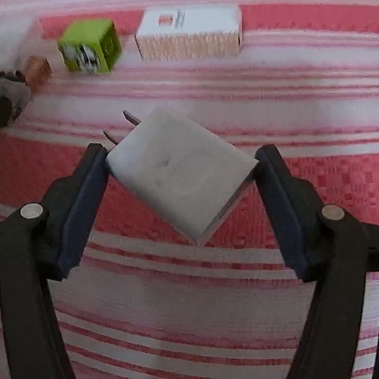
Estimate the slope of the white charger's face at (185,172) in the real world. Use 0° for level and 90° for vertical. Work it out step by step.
Normal (right, down, forward): [-0.10, -0.30, -0.95]
Up: [-0.12, -0.45, -0.88]
Result: 10°.
